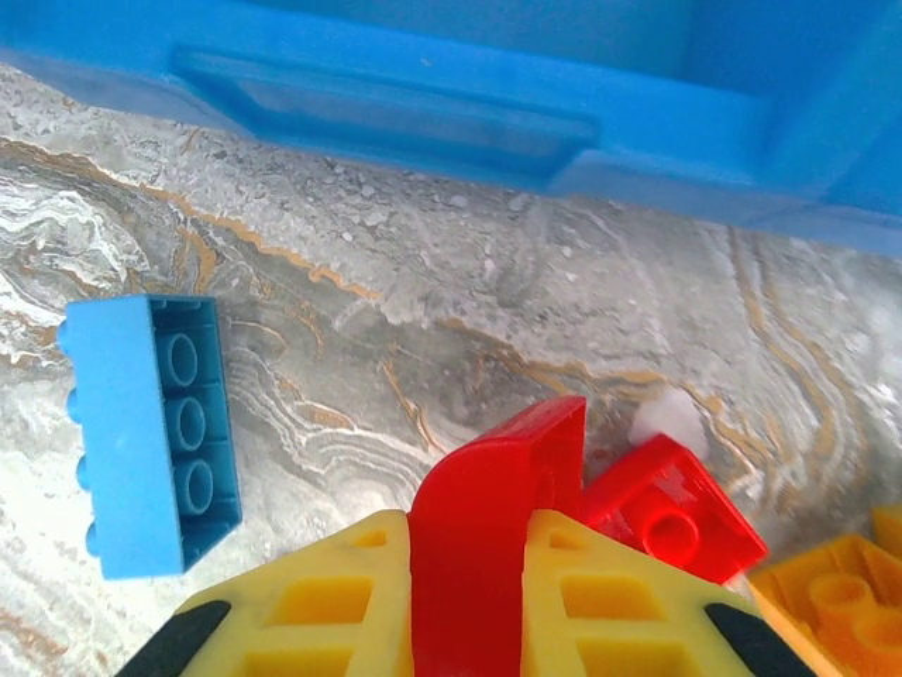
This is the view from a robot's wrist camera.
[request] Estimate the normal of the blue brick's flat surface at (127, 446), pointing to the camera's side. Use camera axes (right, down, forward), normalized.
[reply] (-0.05, 0.04, -1.00)
